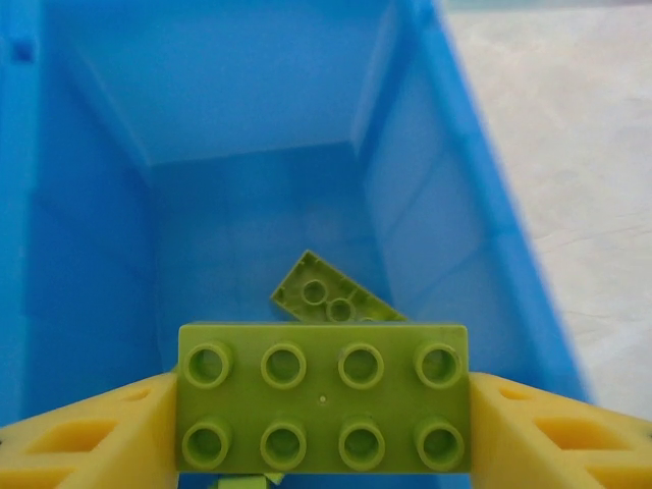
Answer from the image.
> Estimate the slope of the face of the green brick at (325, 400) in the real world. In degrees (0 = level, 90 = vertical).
17 degrees.
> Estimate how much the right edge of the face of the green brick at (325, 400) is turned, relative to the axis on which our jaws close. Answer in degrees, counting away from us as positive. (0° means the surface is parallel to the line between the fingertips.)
0
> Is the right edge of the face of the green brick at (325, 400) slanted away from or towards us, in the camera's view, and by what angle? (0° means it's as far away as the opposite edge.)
0 degrees.
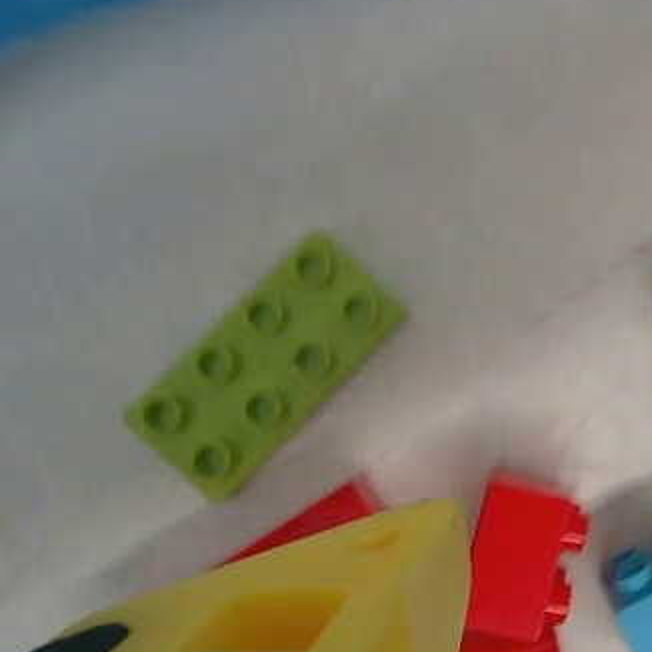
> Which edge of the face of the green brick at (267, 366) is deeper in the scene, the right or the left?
Left.
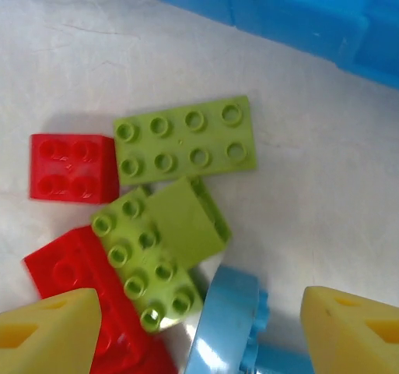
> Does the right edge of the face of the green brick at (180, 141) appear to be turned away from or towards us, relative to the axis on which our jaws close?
Towards.
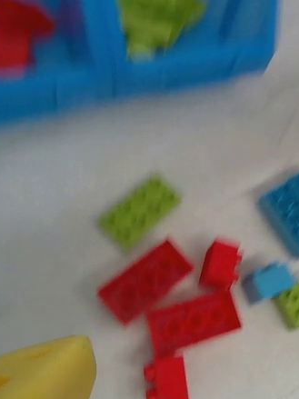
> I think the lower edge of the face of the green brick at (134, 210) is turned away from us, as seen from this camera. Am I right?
No.
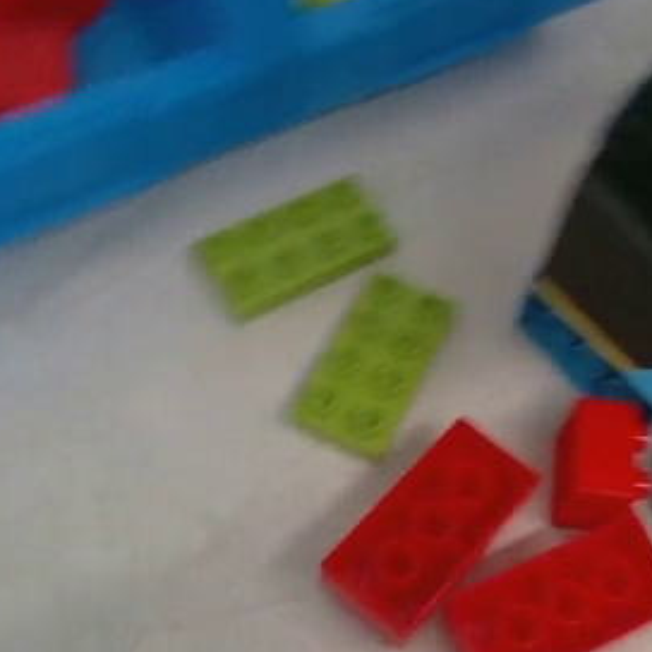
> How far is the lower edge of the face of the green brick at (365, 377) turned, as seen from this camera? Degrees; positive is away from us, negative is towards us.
-28
